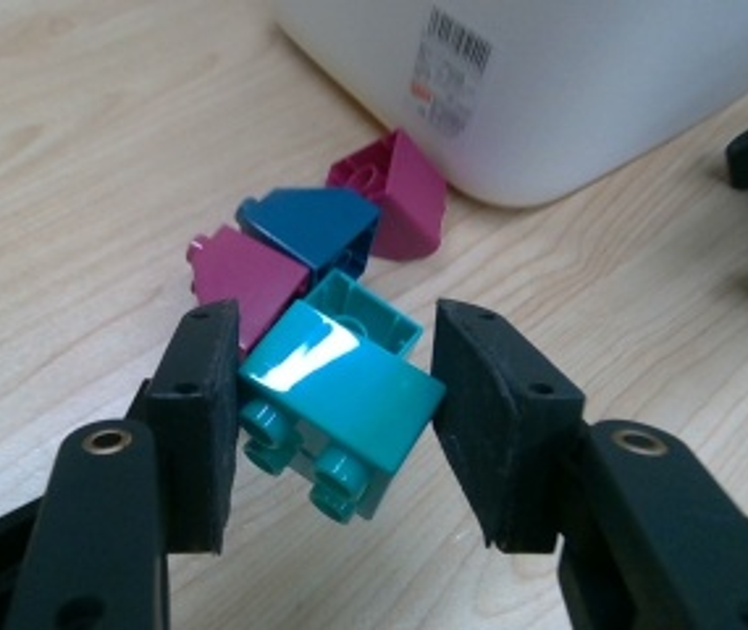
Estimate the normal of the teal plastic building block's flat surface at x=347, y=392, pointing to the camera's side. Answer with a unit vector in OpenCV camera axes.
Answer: [0.25, -0.50, -0.83]
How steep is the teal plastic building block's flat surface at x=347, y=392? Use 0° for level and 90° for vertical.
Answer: 3 deg
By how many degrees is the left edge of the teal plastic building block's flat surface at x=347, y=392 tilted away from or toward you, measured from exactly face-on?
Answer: toward by 13 deg
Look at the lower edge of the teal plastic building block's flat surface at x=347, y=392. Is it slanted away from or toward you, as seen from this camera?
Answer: toward
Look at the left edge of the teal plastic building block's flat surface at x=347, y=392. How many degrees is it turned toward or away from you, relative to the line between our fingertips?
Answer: toward by 6 deg
